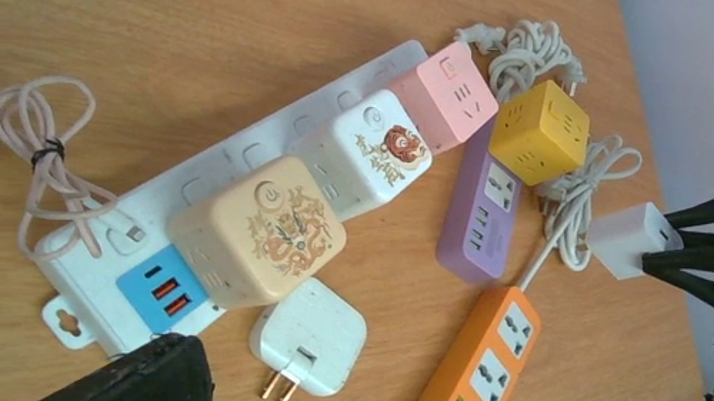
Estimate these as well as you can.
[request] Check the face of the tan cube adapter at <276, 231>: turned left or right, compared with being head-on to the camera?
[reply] Right.
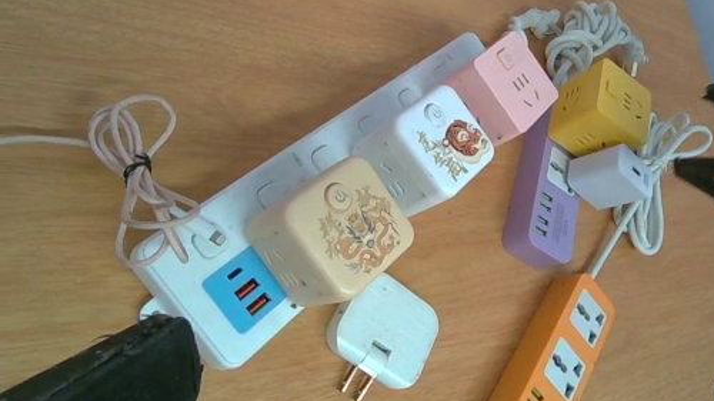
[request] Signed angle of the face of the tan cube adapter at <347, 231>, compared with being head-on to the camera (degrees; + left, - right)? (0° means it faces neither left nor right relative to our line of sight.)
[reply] -27
